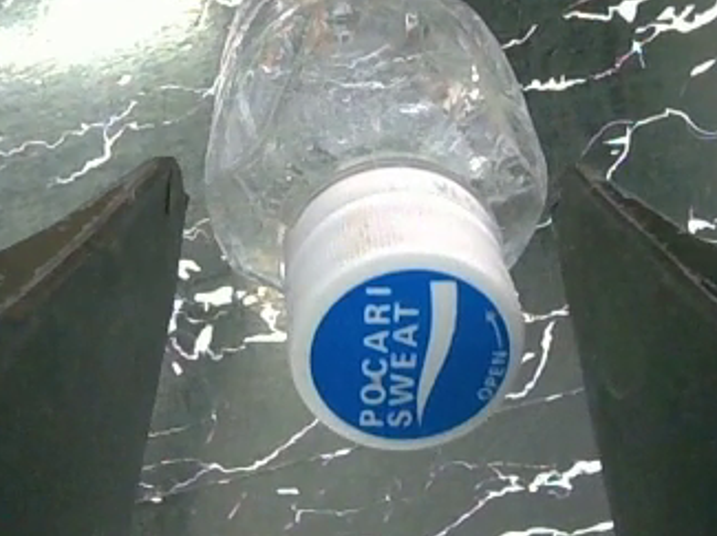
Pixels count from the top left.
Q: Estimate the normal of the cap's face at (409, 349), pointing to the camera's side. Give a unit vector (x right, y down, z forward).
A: [0.10, 0.48, -0.87]
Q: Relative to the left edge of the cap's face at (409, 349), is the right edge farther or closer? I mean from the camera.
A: Farther.
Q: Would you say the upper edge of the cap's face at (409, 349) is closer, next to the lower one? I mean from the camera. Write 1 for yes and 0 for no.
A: 1
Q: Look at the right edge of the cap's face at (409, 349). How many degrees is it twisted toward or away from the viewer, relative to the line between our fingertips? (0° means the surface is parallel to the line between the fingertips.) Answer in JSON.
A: {"direction": "away", "degrees": 7}
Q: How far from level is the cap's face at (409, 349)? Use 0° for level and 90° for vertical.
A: 1°.
